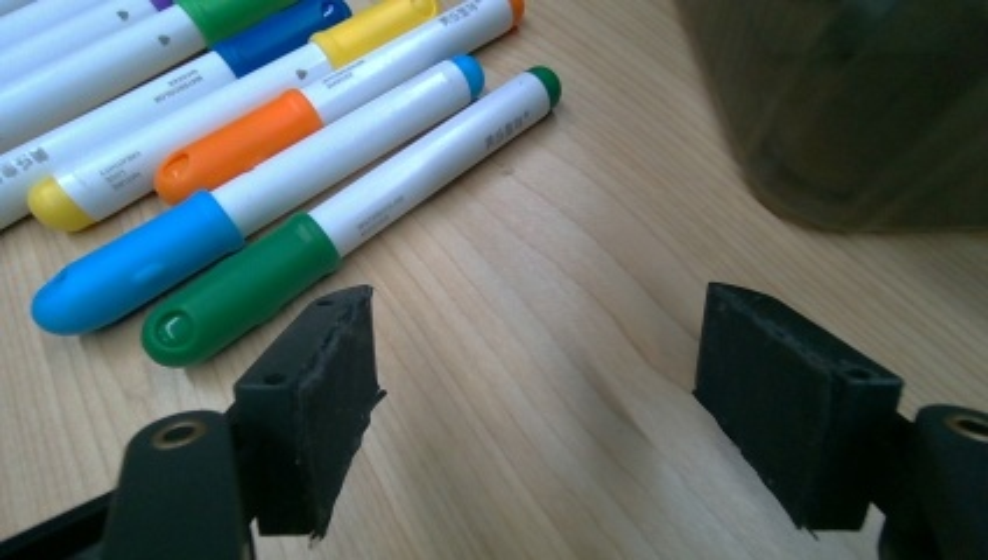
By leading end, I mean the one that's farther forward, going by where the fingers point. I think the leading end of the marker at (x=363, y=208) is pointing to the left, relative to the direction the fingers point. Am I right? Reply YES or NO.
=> NO
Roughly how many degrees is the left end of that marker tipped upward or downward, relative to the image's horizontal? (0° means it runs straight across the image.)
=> downward by 35°
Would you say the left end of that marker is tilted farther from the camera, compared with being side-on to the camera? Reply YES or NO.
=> NO
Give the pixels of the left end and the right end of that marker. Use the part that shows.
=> (x=151, y=357) and (x=554, y=75)
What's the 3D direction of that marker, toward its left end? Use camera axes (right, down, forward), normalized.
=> (-0.70, 0.61, -0.37)
